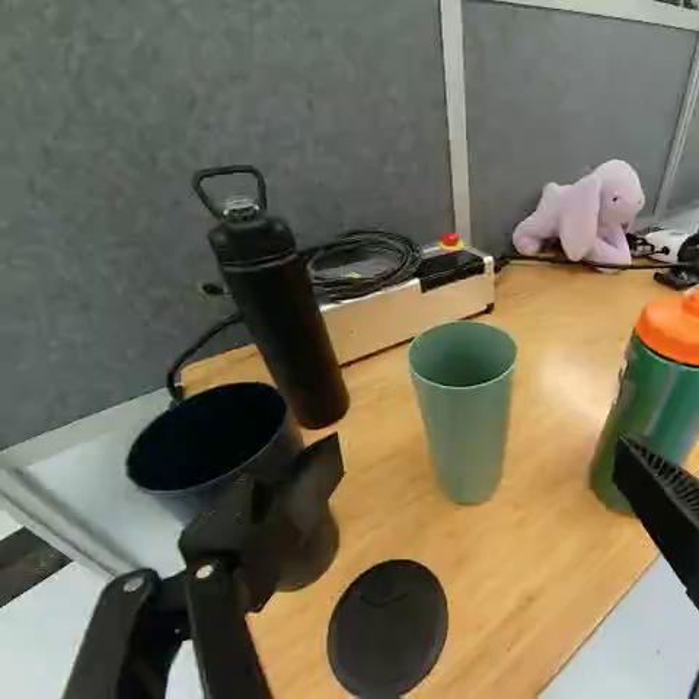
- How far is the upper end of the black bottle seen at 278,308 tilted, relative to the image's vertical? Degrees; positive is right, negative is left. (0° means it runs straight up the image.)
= -24
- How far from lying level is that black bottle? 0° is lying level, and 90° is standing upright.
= 85°
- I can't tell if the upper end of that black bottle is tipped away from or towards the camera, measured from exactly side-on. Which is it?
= Towards the camera
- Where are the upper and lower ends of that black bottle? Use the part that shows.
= 217,167 and 329,423
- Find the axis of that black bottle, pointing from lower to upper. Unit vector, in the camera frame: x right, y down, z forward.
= (-0.27, -0.84, -0.47)
